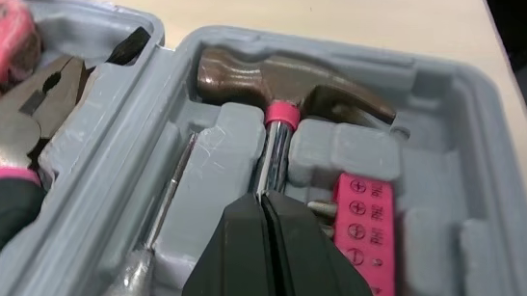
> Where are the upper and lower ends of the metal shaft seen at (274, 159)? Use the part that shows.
(283, 122) and (266, 196)
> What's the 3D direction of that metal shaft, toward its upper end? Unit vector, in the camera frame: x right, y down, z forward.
x=0.19, y=-0.75, z=0.64
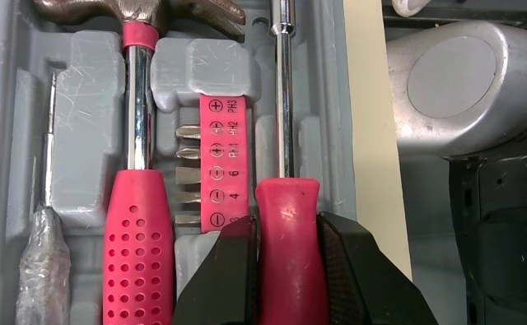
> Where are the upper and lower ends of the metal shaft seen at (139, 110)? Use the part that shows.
(138, 45) and (140, 169)
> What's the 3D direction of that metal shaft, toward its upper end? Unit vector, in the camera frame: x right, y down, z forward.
x=-0.06, y=-0.98, z=0.21
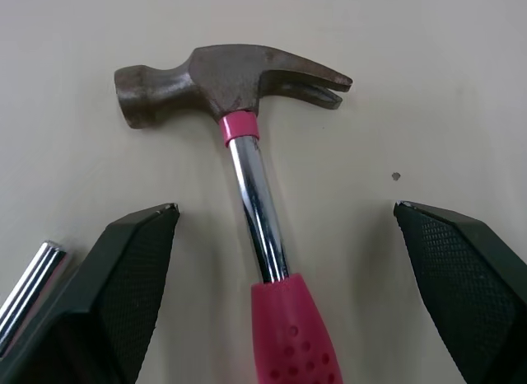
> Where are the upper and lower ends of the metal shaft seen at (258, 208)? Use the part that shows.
(239, 137) and (278, 280)
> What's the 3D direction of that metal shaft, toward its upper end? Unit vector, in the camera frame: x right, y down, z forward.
x=-0.26, y=-0.94, z=0.21
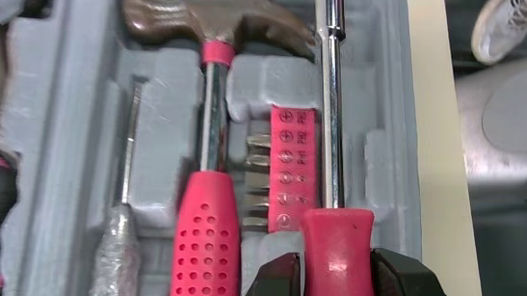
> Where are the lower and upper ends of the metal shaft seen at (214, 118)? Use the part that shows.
(212, 171) and (216, 62)
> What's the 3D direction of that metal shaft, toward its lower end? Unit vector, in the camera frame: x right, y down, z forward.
x=-0.01, y=0.91, z=-0.42
